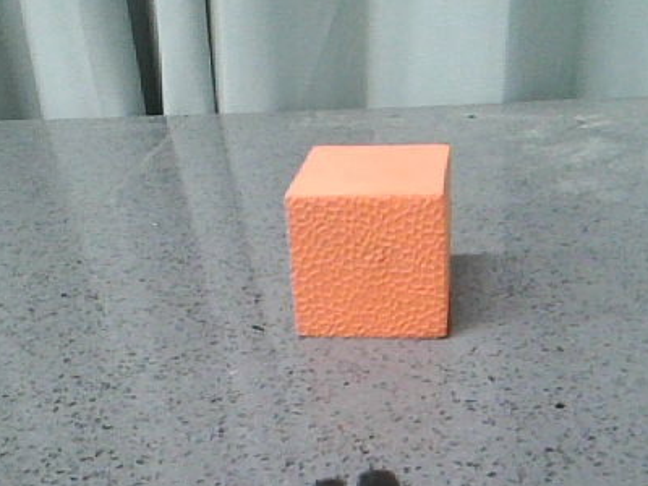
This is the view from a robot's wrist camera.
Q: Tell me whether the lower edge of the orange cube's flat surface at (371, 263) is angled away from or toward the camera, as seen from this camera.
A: away
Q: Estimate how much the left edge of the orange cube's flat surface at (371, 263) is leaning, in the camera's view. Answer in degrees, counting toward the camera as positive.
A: -7
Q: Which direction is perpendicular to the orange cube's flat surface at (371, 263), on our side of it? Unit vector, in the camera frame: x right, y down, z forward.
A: (-0.17, 0.39, -0.90)
